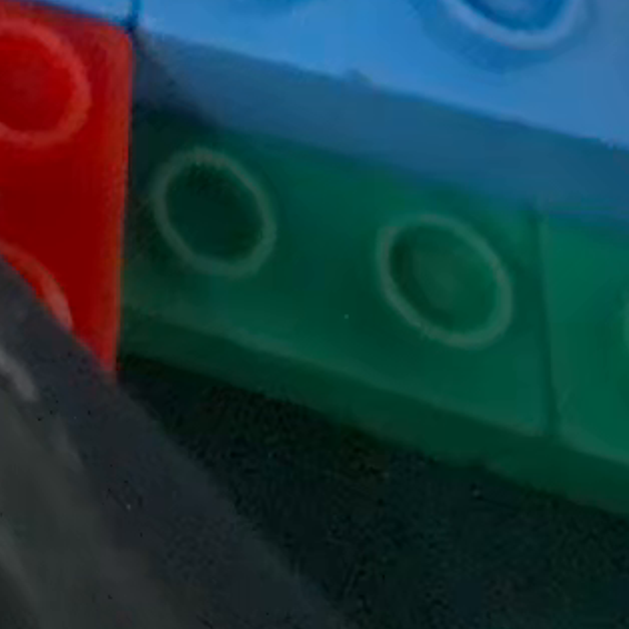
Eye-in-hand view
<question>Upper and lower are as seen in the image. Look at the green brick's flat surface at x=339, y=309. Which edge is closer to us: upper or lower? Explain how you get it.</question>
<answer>Normal (right, down, forward): x=0.25, y=-0.21, z=-0.95
Result: Lower</answer>
